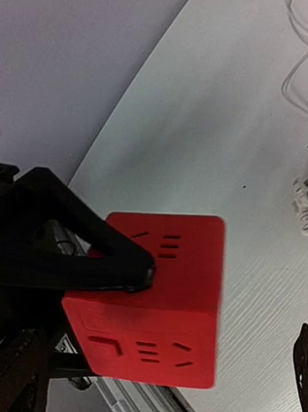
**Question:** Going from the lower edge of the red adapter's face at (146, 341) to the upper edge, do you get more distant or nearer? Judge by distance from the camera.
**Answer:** Nearer.

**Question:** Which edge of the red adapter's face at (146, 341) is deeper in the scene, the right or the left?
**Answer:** Left.

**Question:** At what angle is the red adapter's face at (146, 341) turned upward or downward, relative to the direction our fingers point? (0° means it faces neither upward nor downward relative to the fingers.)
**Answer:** 0 degrees.

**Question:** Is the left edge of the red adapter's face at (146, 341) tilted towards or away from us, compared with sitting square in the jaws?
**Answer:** Away.

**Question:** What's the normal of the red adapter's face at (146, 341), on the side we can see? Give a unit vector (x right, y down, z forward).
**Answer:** [-0.22, 0.52, -0.83]

